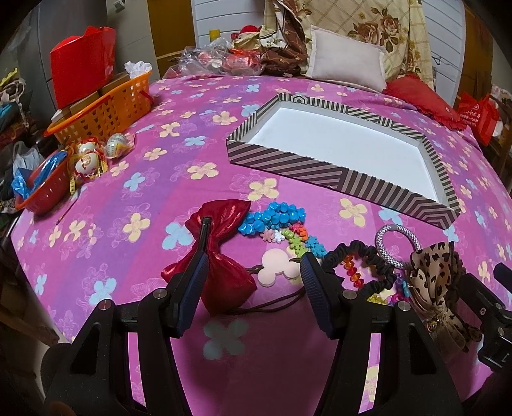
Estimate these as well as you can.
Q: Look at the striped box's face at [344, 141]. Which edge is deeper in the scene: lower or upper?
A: Upper.
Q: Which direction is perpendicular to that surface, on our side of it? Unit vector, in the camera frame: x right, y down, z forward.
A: [-0.04, -0.63, -0.78]
